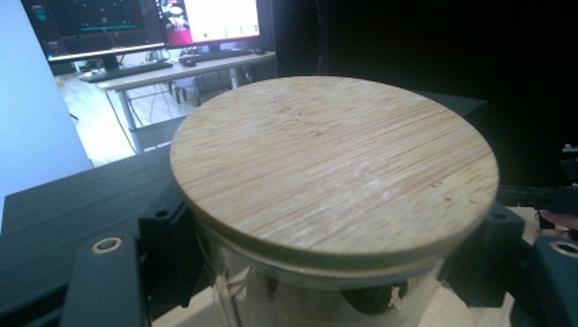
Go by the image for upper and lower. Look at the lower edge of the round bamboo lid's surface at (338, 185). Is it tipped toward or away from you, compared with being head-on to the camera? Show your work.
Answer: Normal (right, down, forward): (0.01, -0.78, -0.62)
Result: Toward me.
